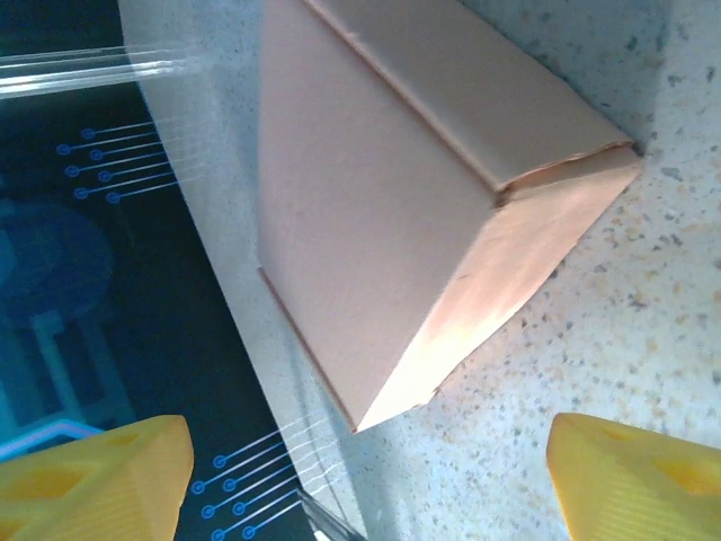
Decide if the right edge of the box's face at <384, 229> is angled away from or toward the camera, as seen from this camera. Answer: toward
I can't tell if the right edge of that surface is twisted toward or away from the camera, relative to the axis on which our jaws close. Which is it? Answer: toward
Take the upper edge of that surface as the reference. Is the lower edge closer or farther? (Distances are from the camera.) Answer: farther
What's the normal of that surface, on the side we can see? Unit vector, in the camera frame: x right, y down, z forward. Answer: x=-0.83, y=0.36, z=-0.43
